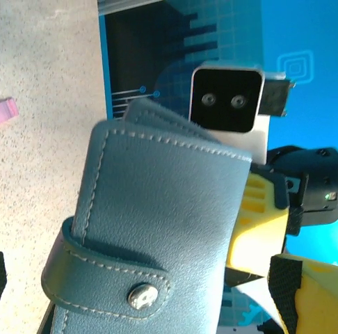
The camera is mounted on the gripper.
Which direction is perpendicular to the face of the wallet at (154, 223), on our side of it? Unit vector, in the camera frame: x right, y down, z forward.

x=0.34, y=0.13, z=-0.93

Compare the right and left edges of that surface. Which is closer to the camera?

left

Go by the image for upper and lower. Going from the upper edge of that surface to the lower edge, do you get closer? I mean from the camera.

no

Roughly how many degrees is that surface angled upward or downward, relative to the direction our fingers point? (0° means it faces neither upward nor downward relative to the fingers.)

20 degrees up

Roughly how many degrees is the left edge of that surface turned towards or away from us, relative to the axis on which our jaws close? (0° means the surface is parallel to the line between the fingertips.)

13 degrees towards

